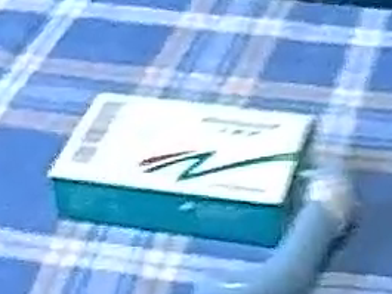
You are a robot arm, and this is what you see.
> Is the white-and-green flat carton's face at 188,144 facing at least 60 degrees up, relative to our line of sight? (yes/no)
no
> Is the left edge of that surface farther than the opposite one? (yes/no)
yes
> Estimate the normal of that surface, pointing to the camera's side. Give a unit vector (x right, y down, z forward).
[-0.11, -0.78, -0.62]
